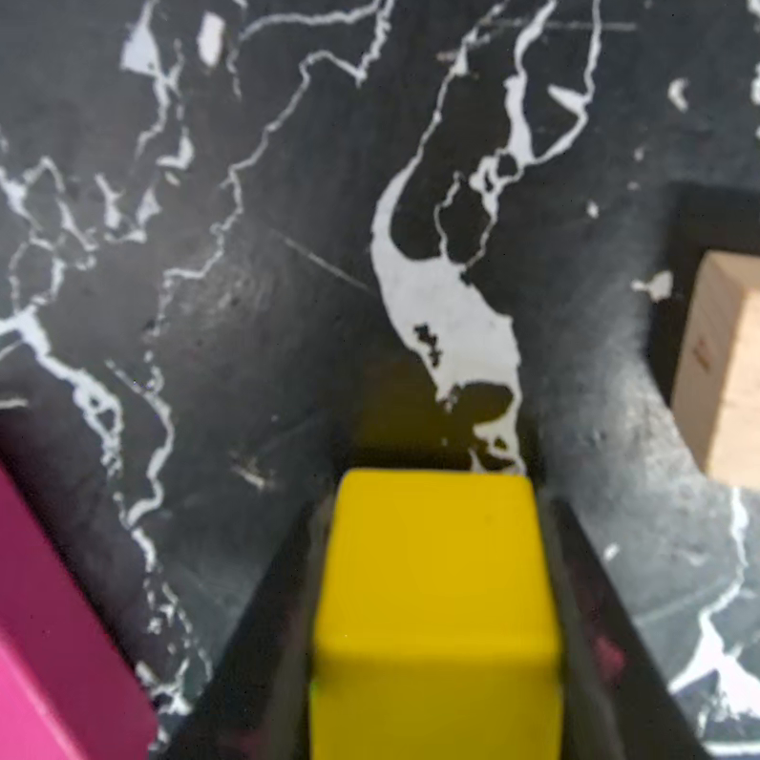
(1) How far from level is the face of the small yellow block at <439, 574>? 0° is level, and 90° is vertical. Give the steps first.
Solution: Normal (right, down, forward): x=-0.01, y=-0.78, z=-0.62
Up: x=-0.12, y=0.49, z=-0.87
Result: 81 deg
